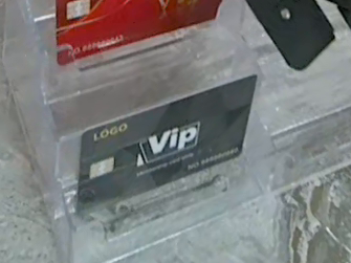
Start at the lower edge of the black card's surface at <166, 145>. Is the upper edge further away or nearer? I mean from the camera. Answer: Nearer.
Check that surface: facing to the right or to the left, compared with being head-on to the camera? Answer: Right.
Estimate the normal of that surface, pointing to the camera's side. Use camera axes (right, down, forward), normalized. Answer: (0.43, 0.74, -0.52)
